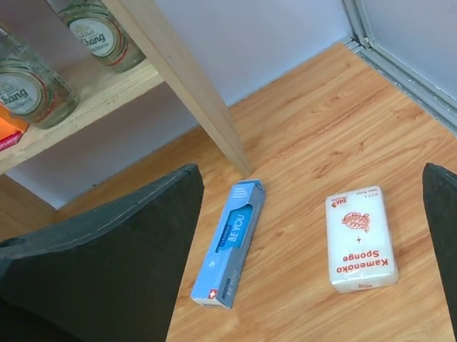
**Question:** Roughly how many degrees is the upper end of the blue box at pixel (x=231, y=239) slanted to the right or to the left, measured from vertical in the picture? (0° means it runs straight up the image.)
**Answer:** Right by 18°

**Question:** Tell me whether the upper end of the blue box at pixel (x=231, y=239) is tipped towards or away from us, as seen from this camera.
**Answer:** Away

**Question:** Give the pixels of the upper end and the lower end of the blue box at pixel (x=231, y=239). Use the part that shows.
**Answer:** (x=251, y=177) and (x=208, y=307)

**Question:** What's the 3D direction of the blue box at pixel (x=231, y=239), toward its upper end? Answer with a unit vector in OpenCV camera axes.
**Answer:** x=0.29, y=-0.77, z=0.57

